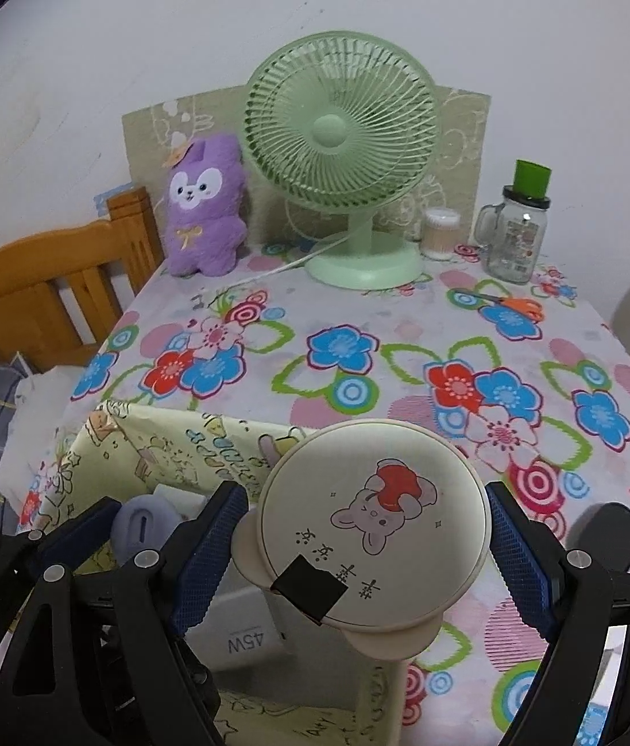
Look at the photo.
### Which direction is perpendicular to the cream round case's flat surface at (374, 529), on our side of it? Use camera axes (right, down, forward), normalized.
(-0.13, -0.69, -0.71)

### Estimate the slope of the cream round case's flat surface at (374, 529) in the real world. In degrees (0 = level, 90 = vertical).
4°

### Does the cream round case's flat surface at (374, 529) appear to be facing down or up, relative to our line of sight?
up

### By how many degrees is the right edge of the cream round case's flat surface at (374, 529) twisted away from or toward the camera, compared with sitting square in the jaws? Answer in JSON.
{"direction": "toward", "degrees": 2}

